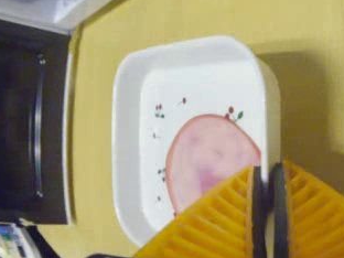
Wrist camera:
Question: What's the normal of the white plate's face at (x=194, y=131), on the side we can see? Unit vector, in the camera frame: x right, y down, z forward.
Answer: [-0.81, -0.07, -0.58]

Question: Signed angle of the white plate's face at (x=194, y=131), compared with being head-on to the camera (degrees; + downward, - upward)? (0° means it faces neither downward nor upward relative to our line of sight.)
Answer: -5

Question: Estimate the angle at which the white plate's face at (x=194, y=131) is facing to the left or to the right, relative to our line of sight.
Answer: 51 degrees to the left

